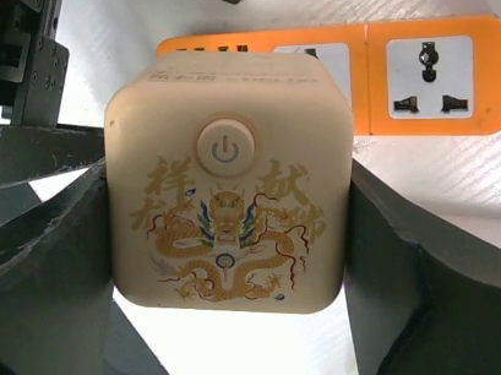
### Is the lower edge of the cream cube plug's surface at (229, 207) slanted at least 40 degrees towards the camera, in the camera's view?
no

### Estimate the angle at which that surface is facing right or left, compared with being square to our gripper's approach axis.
2 degrees left

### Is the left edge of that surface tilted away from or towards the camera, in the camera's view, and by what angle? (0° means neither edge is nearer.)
2 degrees away from the camera

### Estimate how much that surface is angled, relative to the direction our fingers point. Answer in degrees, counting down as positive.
-39

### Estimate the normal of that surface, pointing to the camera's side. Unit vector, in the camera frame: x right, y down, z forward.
[0.00, 0.36, -0.93]

